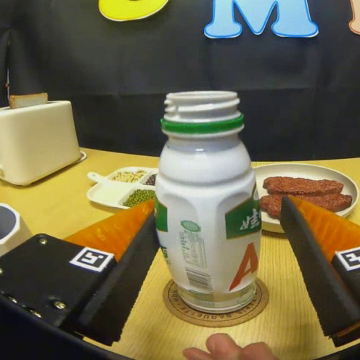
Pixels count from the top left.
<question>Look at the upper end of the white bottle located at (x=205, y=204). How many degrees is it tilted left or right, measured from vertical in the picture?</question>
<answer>4° left</answer>
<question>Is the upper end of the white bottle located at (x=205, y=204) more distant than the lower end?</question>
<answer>No</answer>
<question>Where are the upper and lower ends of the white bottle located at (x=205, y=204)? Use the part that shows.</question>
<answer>(x=201, y=91) and (x=215, y=312)</answer>
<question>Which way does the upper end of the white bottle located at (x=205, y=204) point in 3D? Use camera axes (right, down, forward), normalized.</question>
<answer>x=-0.05, y=-0.94, z=-0.33</answer>
